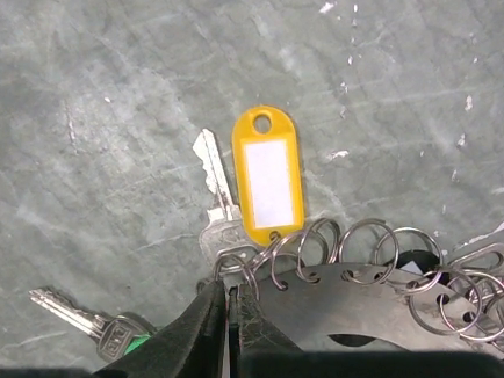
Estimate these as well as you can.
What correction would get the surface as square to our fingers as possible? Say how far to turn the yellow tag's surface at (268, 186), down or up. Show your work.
Normal (right, down, forward): x=-0.09, y=0.13, z=-0.99
Fingers: x=-0.01, y=-0.70, z=0.71
Result: turn it down by 37 deg
